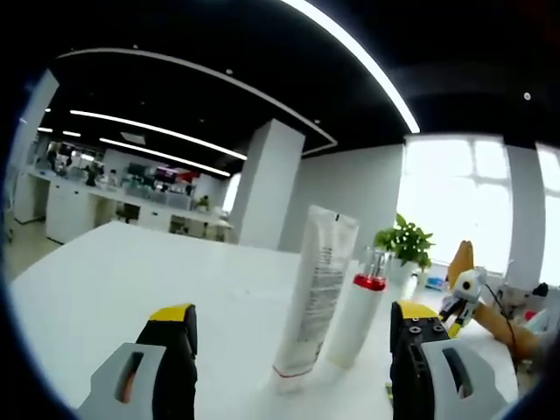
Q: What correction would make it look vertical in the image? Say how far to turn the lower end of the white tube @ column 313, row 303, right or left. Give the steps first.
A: Ends: lower column 281, row 391; upper column 337, row 210
Result: turn it 17° right
